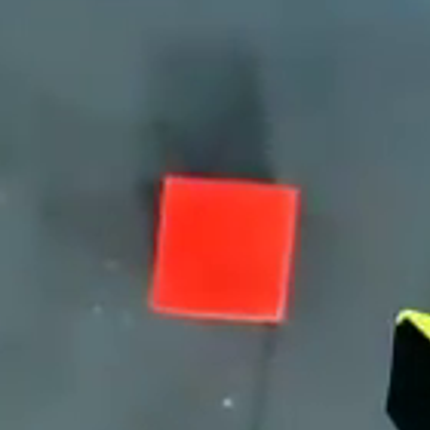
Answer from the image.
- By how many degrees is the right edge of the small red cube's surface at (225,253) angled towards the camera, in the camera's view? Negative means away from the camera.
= -6
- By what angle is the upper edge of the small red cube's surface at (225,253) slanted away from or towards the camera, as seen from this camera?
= 8 degrees towards the camera.
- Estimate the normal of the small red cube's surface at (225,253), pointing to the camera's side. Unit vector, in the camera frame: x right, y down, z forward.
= (0.08, 0.07, -0.99)
